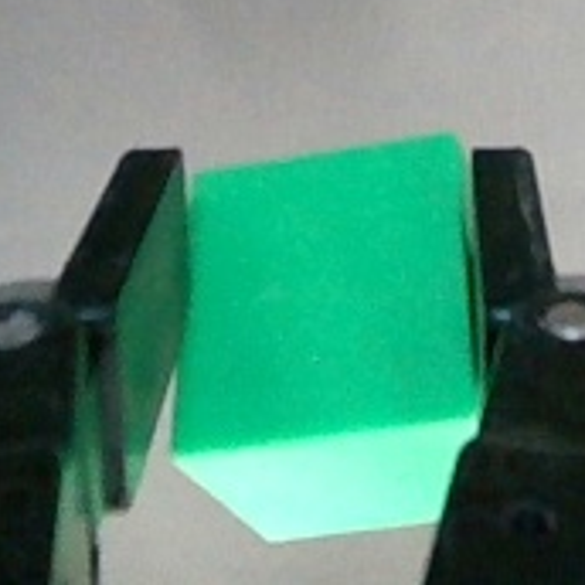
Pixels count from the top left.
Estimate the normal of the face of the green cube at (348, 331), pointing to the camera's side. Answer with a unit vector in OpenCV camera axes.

x=-0.23, y=-0.39, z=-0.89

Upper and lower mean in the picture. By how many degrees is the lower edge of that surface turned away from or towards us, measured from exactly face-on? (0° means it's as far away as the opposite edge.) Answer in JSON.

{"direction": "towards", "degrees": 22}

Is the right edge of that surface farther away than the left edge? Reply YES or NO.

NO

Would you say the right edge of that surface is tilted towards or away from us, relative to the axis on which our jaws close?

towards

